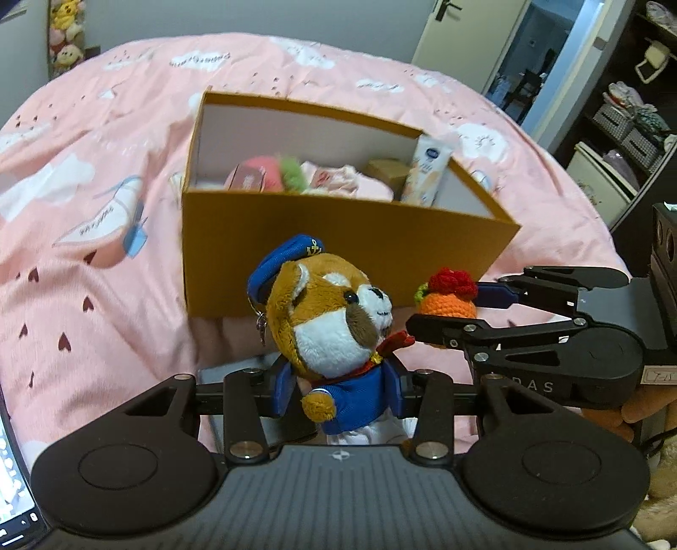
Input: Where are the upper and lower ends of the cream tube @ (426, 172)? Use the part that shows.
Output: (438, 139) and (414, 206)
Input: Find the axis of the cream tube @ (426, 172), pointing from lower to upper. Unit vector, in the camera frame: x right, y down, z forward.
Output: x=0.30, y=-0.90, z=-0.32
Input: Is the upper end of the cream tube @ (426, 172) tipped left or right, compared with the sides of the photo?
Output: right
